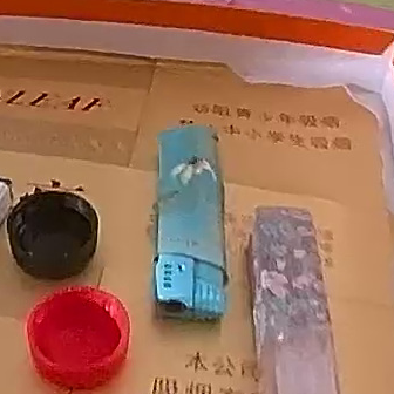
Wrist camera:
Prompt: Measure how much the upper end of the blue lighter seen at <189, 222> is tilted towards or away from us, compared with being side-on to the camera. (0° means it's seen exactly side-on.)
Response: Away by 43 deg.

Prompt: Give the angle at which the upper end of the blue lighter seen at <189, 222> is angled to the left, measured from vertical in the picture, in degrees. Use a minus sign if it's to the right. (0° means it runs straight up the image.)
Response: -1

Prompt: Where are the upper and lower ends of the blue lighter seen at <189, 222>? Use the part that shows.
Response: <190, 123> and <187, 320>

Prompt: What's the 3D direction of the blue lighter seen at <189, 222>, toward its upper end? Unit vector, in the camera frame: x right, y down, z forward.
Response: [0.00, -0.72, 0.70]

